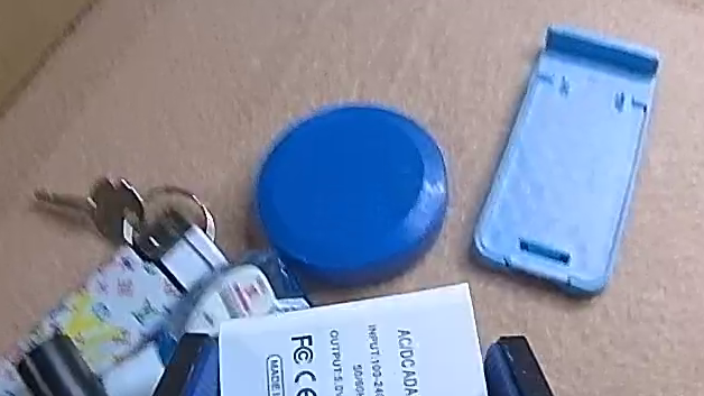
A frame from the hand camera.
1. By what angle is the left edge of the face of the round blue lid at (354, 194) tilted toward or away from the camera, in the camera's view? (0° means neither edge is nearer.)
7 degrees away from the camera
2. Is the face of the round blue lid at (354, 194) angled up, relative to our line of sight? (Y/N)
Y
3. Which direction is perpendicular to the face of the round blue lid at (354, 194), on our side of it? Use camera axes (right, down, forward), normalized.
[-0.12, -0.48, -0.87]
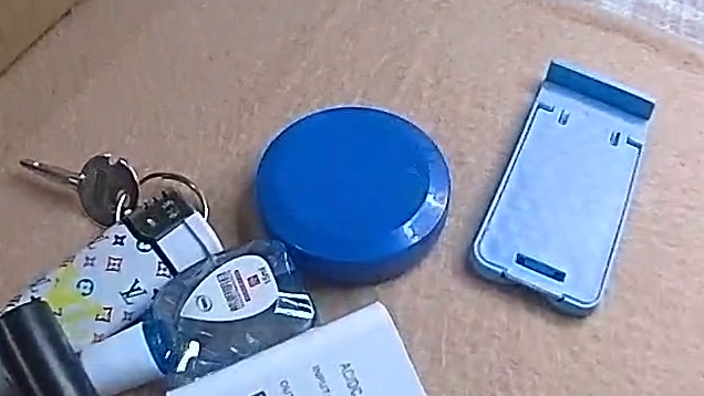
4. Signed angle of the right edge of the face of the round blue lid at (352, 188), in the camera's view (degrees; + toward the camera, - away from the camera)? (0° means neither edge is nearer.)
-2
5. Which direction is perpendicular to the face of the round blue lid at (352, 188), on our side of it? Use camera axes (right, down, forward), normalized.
[0.02, -0.56, -0.83]
